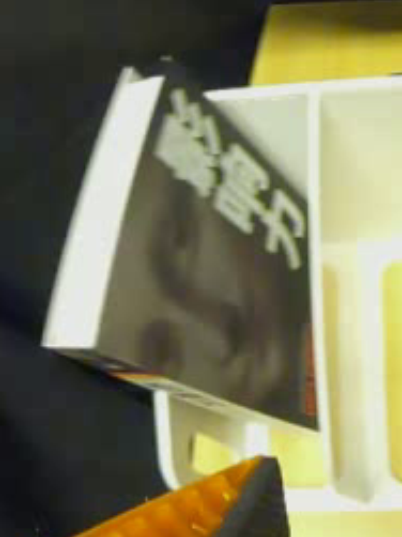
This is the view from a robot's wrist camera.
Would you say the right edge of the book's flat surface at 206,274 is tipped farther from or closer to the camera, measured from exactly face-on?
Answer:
farther from the camera
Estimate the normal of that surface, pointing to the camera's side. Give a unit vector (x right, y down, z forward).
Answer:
x=0.82, y=-0.08, z=-0.56
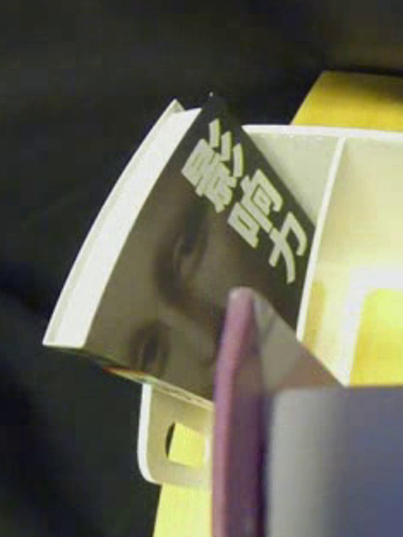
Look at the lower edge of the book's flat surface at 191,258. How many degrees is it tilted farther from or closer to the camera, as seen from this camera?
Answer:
1° farther from the camera
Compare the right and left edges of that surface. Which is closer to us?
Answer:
the left edge
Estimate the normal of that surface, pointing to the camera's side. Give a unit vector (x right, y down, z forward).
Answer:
x=0.80, y=0.02, z=-0.60
